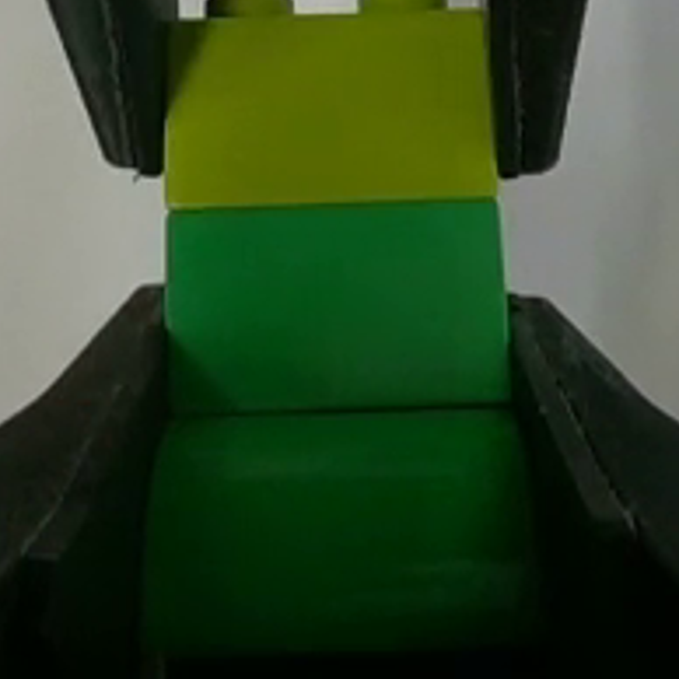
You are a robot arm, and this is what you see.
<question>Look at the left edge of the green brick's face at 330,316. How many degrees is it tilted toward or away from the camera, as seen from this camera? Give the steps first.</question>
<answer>Normal (right, down, forward): (-0.01, -0.16, -0.99)
Result: 1° away</answer>
